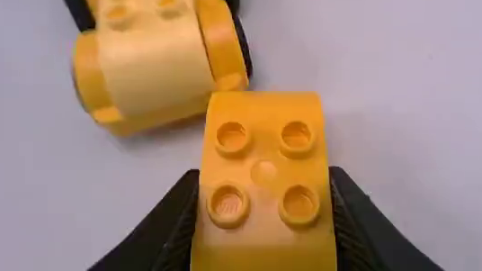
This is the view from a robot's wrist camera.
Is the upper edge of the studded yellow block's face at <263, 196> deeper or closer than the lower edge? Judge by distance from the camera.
deeper
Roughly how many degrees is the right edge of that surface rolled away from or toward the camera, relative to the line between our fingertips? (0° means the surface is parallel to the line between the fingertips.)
1 degree away
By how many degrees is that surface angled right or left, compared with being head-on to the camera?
0 degrees
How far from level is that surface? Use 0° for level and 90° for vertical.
6 degrees
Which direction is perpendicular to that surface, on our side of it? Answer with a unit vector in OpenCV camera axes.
[-0.06, -0.40, -0.91]
